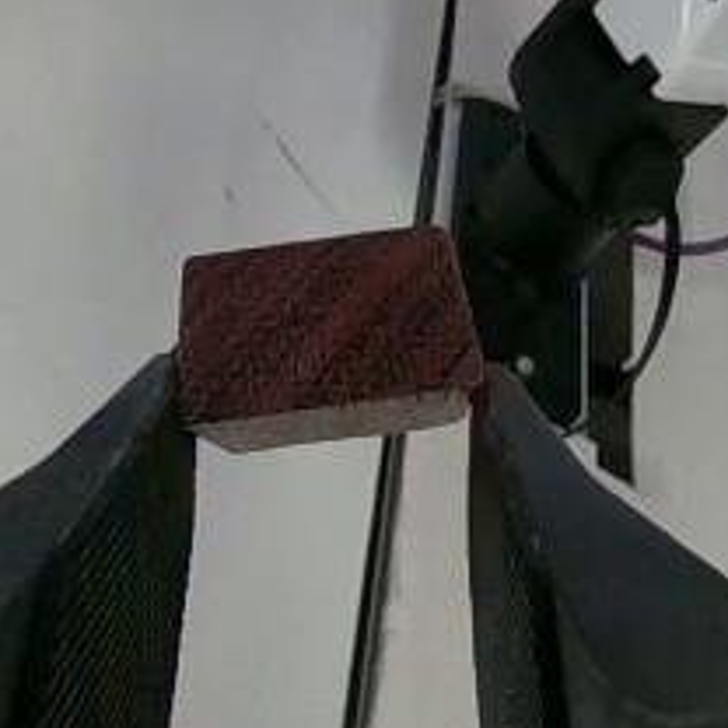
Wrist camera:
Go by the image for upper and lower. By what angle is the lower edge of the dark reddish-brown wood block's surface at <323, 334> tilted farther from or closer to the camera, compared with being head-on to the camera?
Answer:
52 deg closer to the camera
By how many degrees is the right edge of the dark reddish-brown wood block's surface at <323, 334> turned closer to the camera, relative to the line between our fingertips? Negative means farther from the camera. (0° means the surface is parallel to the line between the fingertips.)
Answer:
6
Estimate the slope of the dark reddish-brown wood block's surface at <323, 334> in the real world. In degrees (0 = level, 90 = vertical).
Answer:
34 deg
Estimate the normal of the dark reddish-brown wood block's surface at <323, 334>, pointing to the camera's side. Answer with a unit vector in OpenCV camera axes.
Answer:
(-0.11, -0.77, -0.63)
